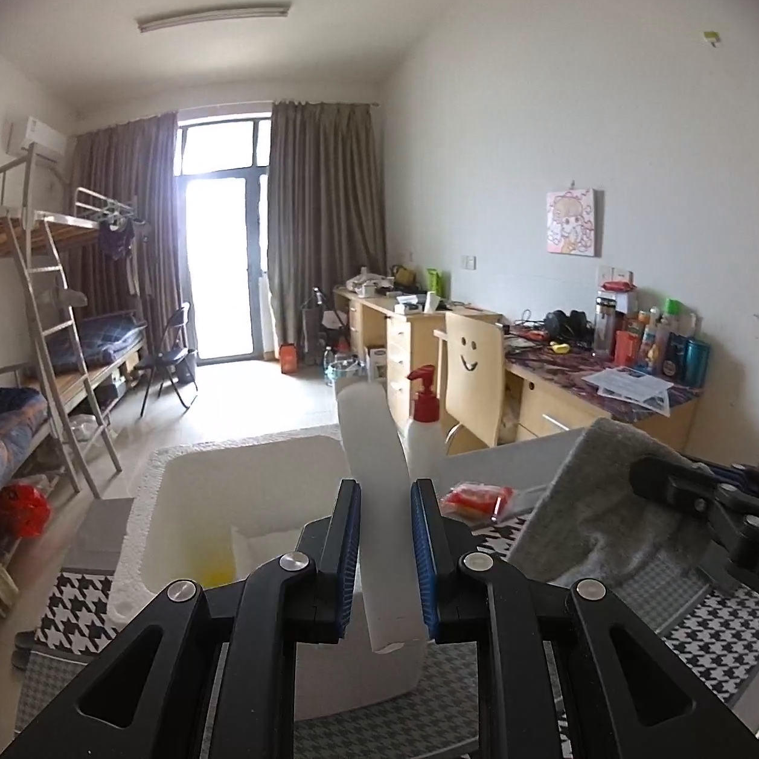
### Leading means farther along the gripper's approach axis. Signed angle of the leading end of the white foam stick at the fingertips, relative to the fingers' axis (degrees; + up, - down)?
38

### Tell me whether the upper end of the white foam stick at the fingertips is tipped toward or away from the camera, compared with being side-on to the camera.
away from the camera

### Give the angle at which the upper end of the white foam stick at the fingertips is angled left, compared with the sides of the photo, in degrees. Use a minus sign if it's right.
7

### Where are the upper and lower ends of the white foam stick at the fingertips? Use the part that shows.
(366, 381) and (401, 649)

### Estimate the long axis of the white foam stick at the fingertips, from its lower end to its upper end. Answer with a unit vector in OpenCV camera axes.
[-0.11, -0.77, 0.63]

